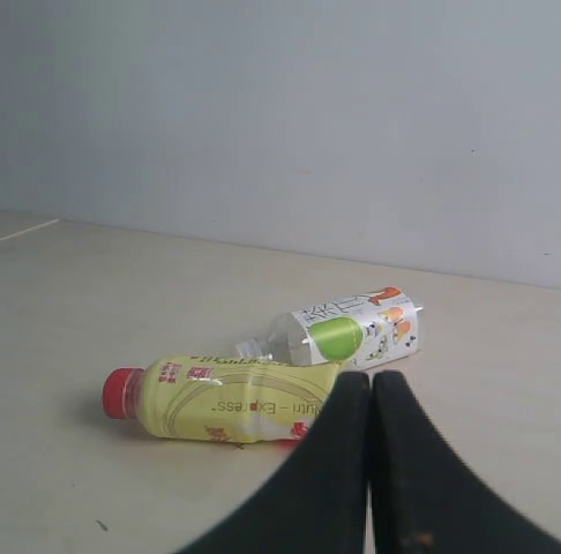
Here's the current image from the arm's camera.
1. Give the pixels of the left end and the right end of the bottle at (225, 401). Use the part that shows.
(102, 396) and (337, 405)
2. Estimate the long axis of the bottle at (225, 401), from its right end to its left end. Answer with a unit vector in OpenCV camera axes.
x=-0.95, y=-0.01, z=0.30
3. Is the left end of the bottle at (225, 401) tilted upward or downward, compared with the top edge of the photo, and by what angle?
Upward by 2 degrees
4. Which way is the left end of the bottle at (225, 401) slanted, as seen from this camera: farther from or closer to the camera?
Farther from the camera
